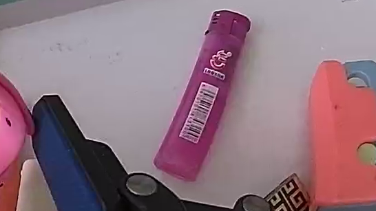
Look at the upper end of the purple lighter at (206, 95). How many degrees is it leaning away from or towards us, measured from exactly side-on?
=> Away from us by 30°
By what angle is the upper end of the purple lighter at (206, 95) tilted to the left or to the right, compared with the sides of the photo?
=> To the right by 19°
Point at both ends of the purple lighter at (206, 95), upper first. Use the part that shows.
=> (231, 10) and (173, 177)
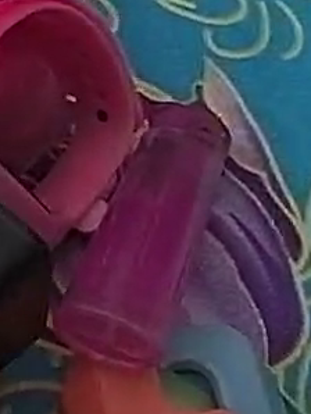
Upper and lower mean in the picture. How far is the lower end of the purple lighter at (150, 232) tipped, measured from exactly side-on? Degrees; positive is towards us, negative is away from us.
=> 53
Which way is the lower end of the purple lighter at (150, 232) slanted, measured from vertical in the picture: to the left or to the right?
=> To the left
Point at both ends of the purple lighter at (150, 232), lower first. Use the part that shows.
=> (96, 360) and (202, 103)
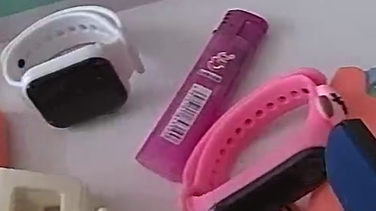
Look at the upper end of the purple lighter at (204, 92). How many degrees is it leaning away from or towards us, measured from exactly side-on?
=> Away from us by 23°
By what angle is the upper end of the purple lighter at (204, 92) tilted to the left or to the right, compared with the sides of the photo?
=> To the right by 32°
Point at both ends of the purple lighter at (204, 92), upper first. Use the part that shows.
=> (252, 12) and (153, 171)
